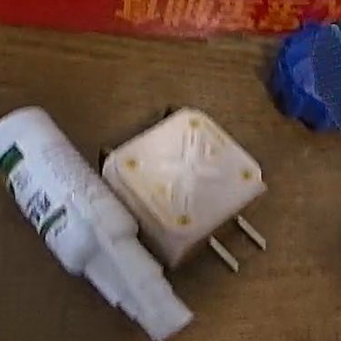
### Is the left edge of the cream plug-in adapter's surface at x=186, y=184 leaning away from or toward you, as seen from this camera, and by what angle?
11 degrees toward me

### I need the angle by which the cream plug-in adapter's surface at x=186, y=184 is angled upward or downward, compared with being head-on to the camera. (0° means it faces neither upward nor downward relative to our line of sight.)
25 degrees upward

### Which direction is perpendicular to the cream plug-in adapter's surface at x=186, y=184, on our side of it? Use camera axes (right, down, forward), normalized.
[0.14, -0.44, -0.89]

